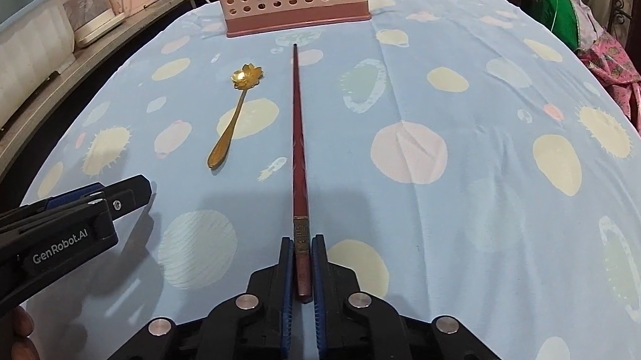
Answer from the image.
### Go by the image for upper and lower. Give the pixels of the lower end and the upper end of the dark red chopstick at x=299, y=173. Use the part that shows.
x=304, y=303 and x=294, y=44

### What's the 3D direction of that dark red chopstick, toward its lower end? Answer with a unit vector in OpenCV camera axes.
[0.08, 0.76, -0.65]

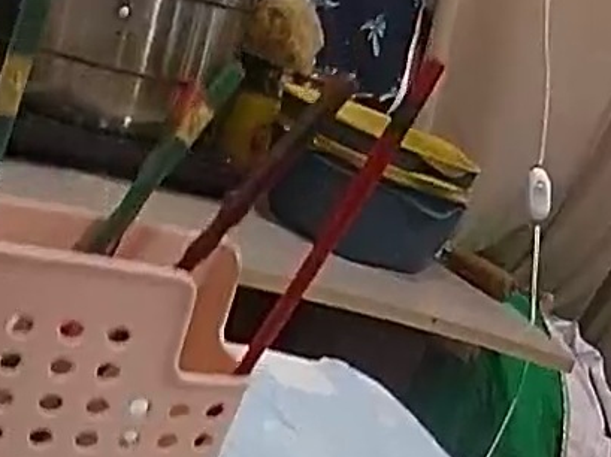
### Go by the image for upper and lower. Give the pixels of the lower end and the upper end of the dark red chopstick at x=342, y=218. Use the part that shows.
x=239, y=376 and x=438, y=58

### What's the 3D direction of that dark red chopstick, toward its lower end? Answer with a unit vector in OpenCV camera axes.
[-0.55, 0.84, -0.01]

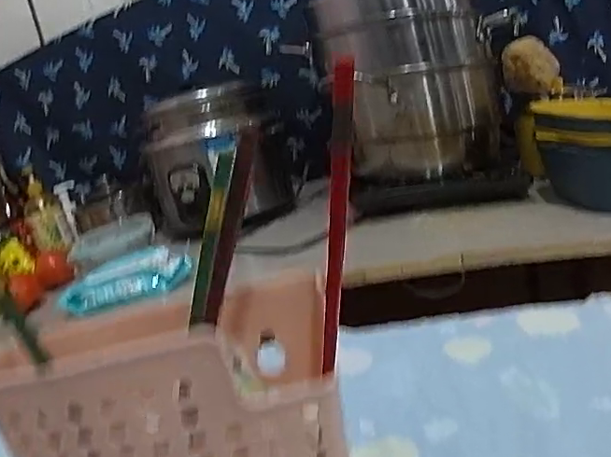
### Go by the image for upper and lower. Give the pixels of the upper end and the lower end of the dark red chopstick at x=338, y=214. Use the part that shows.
x=346, y=56 and x=327, y=375

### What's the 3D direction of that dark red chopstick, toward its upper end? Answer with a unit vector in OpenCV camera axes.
[0.04, -0.96, -0.26]

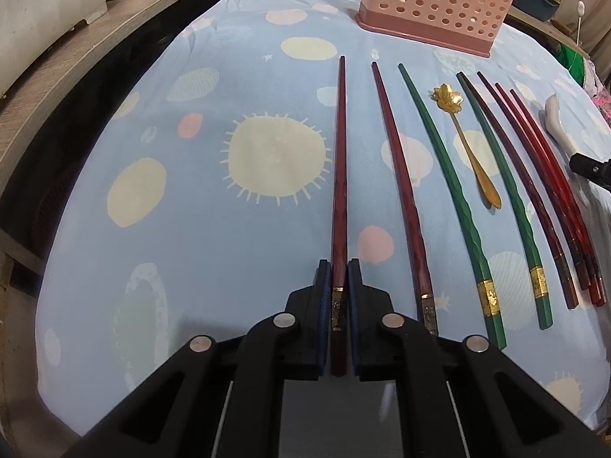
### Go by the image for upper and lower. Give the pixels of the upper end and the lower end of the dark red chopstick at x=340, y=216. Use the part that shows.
x=342, y=56 and x=337, y=375

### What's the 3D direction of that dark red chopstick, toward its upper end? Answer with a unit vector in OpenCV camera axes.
[0.08, -0.89, 0.46]

